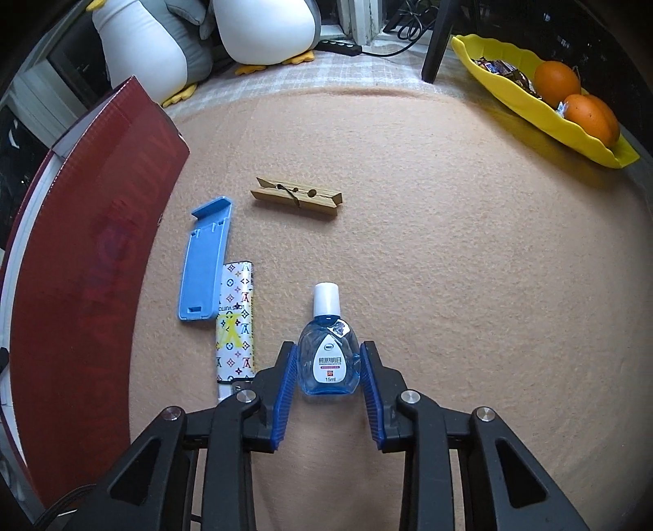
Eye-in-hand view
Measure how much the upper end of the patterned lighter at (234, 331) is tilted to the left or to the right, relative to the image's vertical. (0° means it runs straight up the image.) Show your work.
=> Ends: upper (240, 260); lower (233, 402)
Result: Right by 3 degrees.
